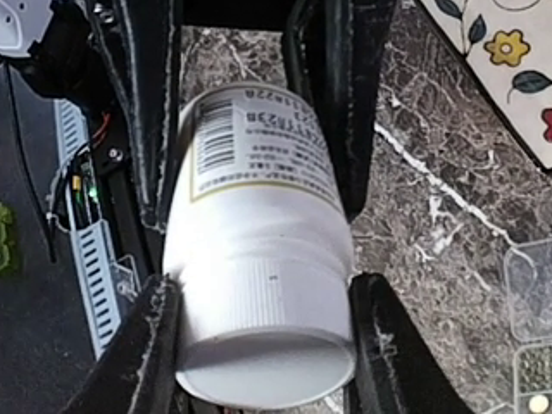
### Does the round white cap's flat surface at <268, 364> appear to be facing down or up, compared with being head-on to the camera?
Down.

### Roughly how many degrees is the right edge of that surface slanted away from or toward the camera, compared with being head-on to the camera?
5 degrees away from the camera.

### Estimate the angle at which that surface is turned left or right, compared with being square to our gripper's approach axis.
3 degrees right.

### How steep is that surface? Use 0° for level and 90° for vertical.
68 degrees.

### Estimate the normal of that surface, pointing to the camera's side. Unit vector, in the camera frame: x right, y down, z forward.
(0.06, 0.70, -0.71)

